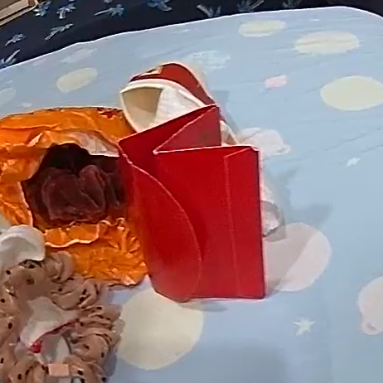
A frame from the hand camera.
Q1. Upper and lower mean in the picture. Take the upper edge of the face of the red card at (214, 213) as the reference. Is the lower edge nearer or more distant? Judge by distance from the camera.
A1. more distant

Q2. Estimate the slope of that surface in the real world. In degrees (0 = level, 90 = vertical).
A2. 82 deg

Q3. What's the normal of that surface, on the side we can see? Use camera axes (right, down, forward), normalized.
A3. (-0.02, 0.53, -0.85)

